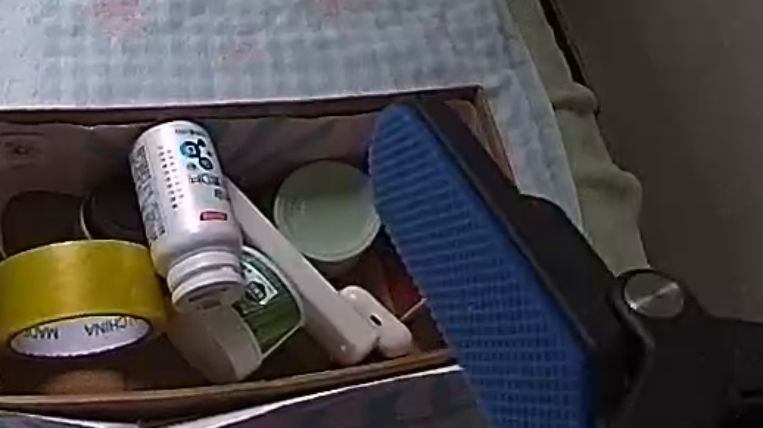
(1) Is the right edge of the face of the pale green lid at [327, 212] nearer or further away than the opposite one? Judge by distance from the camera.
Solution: further away
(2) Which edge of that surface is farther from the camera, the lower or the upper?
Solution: upper
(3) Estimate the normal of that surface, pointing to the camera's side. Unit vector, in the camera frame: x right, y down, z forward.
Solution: [0.26, -0.39, -0.88]
